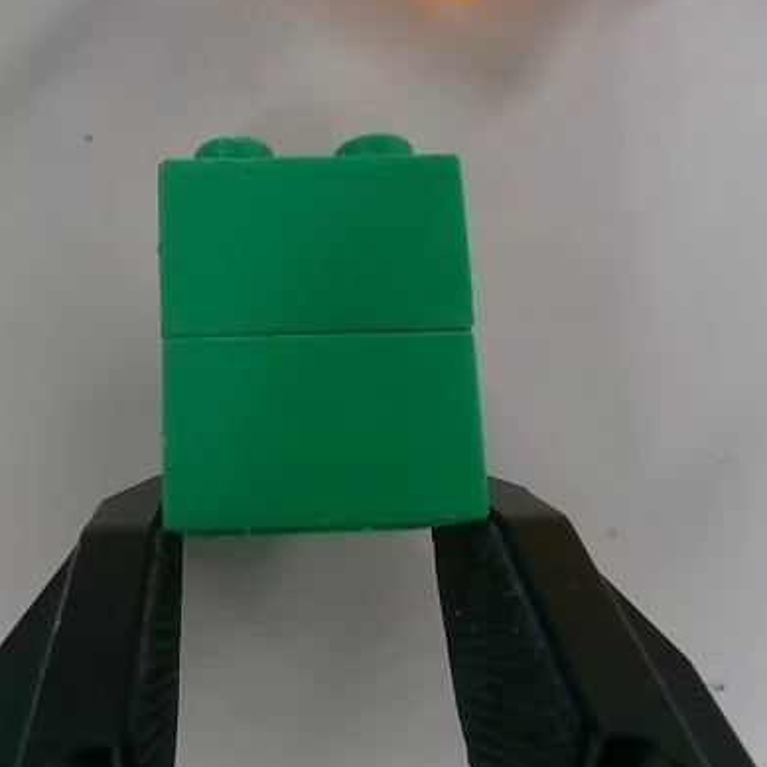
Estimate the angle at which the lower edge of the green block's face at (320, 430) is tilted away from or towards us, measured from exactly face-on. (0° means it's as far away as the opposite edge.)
7 degrees towards us
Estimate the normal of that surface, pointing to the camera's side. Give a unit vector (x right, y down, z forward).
[0.14, -0.17, -0.97]
